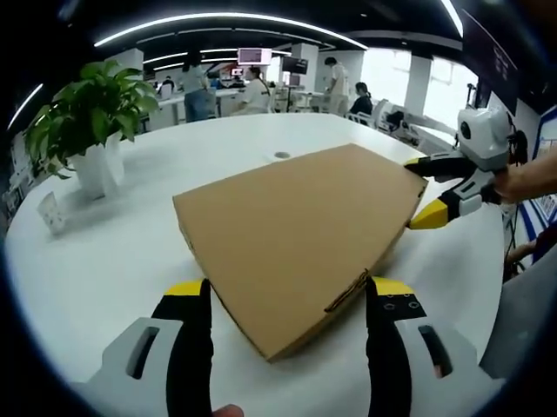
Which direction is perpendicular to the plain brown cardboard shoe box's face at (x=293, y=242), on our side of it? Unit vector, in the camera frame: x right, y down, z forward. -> (0.05, -0.76, -0.65)
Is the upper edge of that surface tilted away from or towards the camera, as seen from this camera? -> away
